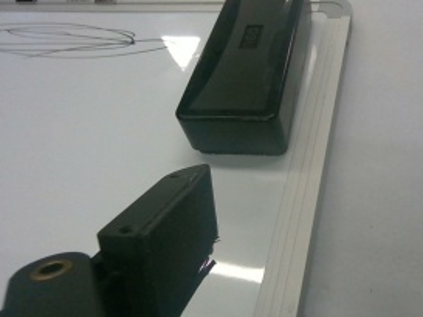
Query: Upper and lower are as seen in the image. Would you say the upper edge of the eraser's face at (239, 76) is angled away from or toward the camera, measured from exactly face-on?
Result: away
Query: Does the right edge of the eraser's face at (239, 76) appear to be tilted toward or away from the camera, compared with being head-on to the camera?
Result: toward
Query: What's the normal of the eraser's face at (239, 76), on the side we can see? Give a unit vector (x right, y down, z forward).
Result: [-0.33, -0.57, -0.76]
